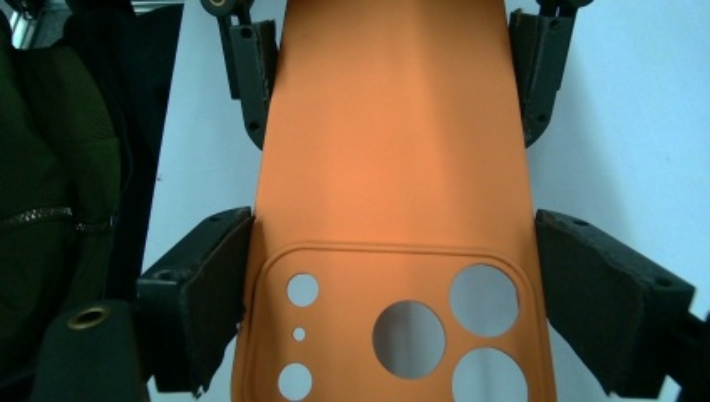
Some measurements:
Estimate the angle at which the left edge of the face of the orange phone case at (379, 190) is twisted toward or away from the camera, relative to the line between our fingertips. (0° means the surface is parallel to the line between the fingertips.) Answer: 0 deg.
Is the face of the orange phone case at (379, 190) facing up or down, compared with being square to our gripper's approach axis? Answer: Up.
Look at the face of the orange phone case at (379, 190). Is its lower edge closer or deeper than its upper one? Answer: Closer.
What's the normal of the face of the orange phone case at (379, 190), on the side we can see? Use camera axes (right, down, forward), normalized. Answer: x=0.01, y=-0.33, z=-0.94
